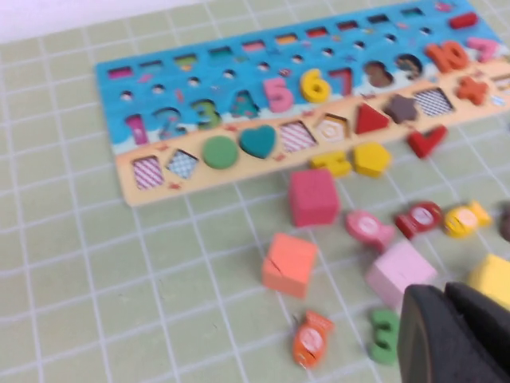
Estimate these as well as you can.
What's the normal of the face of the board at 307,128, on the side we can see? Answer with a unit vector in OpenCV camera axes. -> [0.03, -0.53, -0.85]
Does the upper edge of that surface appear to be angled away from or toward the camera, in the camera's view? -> Away.
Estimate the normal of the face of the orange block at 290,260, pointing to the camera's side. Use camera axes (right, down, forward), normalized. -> [0.00, -0.51, -0.86]
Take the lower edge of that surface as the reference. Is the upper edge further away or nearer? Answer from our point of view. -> Further away.
